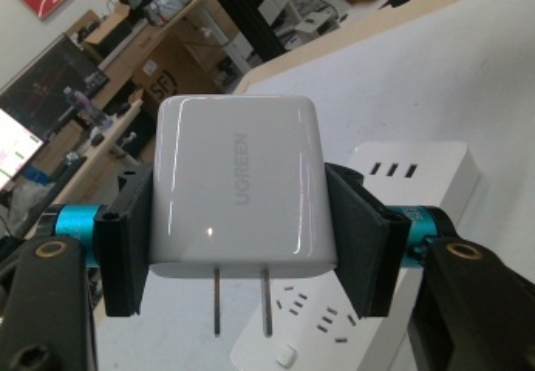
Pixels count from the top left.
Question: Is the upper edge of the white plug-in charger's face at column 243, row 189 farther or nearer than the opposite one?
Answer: Farther

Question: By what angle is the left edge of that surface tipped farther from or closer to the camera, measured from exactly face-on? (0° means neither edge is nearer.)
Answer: 5 degrees closer

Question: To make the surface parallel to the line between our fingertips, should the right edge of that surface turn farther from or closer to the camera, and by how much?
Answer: Turn it 1 degree farther from the camera

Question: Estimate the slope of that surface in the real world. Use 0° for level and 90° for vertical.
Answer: 48 degrees

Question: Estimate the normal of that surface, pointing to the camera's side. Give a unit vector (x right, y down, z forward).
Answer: (0.15, -0.44, -0.89)

